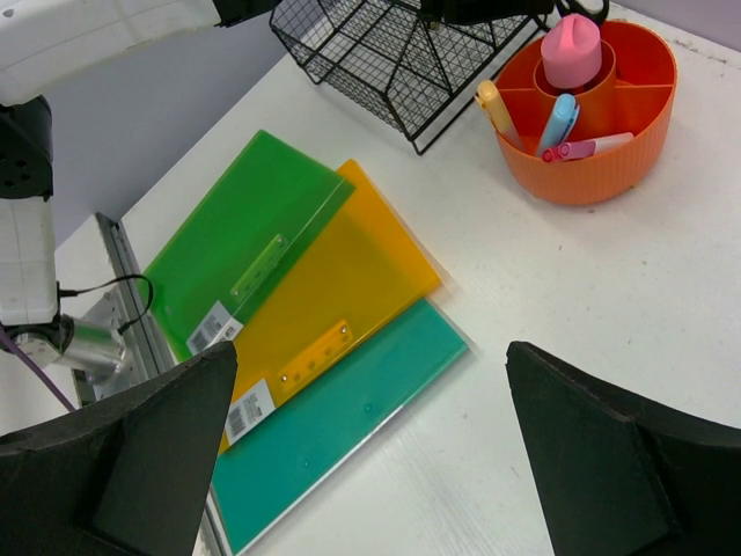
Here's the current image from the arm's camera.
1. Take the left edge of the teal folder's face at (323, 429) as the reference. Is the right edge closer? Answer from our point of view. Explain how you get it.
Normal (right, down, forward): [-0.45, -0.40, -0.80]
Result: yep
